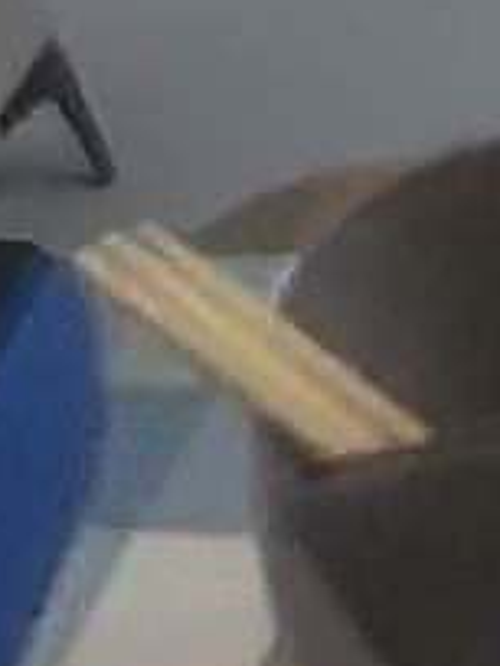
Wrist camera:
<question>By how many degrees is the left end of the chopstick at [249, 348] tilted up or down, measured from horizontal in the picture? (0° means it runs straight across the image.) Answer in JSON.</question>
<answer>{"direction": "up", "degrees": 37}</answer>
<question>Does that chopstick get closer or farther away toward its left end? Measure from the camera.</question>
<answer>closer</answer>
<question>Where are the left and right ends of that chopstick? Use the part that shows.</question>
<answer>[95, 231] and [405, 462]</answer>
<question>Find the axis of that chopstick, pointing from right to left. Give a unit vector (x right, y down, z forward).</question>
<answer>(-0.73, -0.55, -0.41)</answer>
